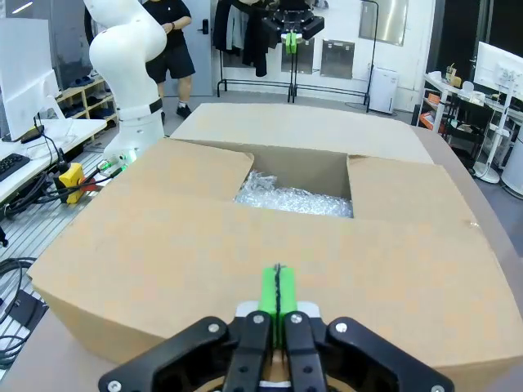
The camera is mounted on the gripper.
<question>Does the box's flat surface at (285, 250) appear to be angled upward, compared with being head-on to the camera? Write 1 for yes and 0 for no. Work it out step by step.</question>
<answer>Normal (right, down, forward): [0.02, -0.83, -0.56]
Result: 1</answer>
